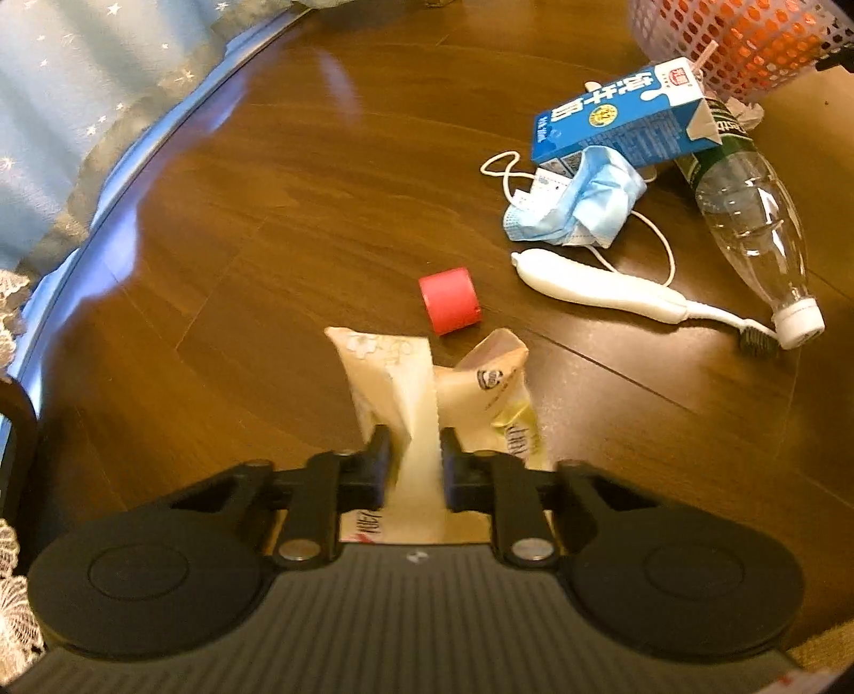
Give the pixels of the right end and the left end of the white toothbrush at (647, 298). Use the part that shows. (779, 338) and (508, 266)
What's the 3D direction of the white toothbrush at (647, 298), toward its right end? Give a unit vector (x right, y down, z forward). [0.92, 0.24, -0.30]
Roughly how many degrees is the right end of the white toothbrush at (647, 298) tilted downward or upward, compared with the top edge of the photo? 15° downward
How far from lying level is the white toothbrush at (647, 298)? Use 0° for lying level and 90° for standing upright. 1°
